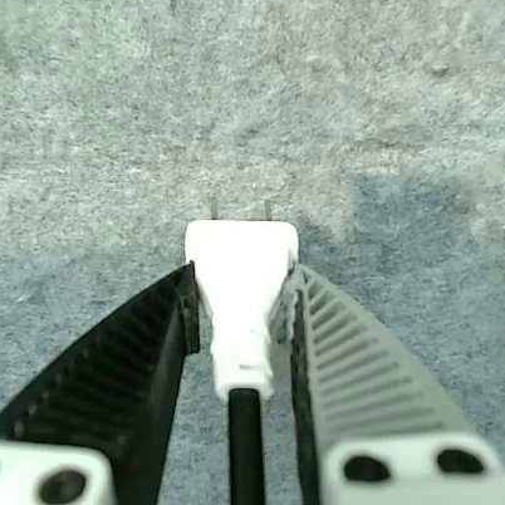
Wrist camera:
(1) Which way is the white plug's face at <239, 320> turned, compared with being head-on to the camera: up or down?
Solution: up
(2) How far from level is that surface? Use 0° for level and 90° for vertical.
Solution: 68 deg
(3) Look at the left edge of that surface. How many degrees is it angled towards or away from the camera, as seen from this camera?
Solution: away from the camera by 4 deg
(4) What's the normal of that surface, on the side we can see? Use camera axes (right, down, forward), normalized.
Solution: (-0.05, -0.66, -0.75)
